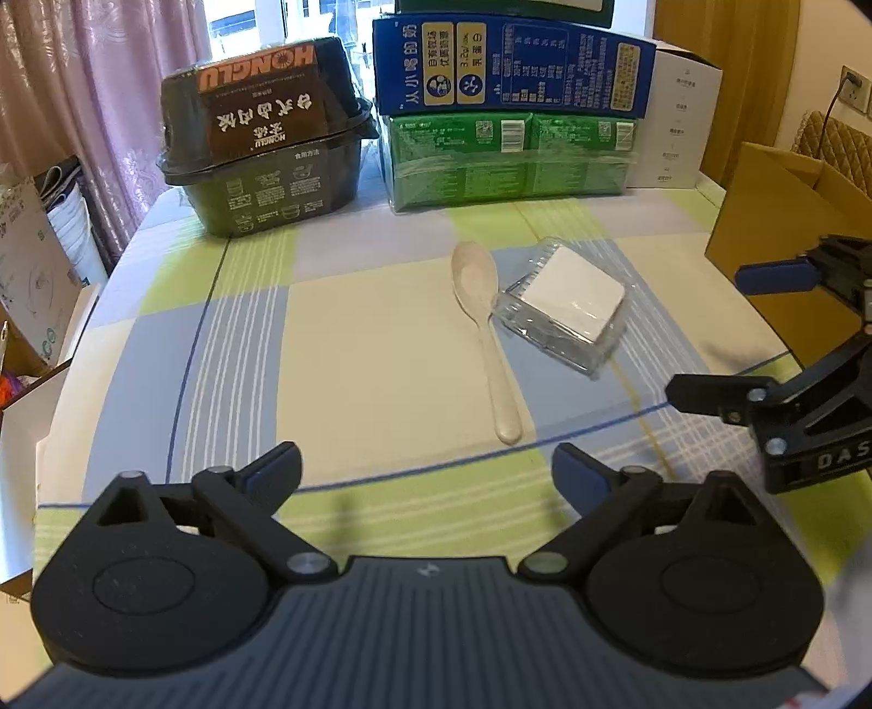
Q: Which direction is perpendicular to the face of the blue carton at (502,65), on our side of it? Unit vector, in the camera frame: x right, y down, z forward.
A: (0.22, 0.73, -0.65)
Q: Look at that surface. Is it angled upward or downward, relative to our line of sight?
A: down
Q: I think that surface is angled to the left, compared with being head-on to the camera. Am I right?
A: no
